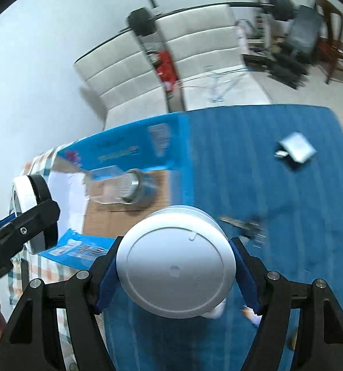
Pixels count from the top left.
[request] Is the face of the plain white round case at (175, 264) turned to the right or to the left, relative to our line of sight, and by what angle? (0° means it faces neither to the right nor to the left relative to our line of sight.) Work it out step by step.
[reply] Normal (right, down, forward): x=-0.14, y=-0.02, z=-0.99
Result: Left by 7 deg
